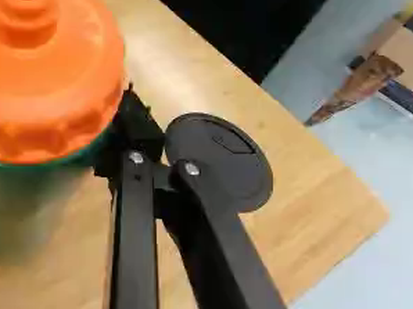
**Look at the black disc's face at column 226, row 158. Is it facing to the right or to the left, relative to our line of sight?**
To the right

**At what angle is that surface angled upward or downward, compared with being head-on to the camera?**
Upward by 33 deg

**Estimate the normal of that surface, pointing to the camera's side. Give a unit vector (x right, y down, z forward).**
x=0.40, y=-0.49, z=-0.77

